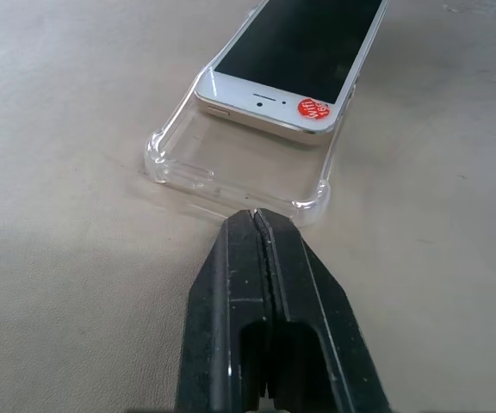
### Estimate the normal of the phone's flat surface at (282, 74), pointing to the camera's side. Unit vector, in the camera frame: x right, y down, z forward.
x=0.05, y=-0.53, z=-0.84

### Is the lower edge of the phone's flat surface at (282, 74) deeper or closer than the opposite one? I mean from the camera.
closer

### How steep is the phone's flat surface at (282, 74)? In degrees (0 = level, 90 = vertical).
4°

